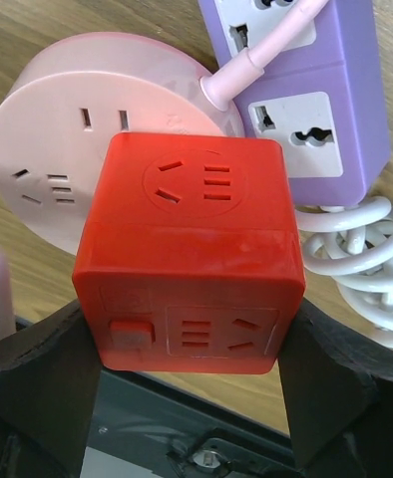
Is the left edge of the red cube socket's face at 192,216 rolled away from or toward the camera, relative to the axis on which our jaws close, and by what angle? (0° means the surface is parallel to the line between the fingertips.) 4° toward
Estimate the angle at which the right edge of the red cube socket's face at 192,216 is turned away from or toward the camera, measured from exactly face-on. 2° away
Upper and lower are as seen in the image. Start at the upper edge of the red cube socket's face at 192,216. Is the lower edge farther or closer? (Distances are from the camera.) closer
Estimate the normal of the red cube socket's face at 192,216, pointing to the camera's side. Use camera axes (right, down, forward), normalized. [0.04, -0.61, -0.79]
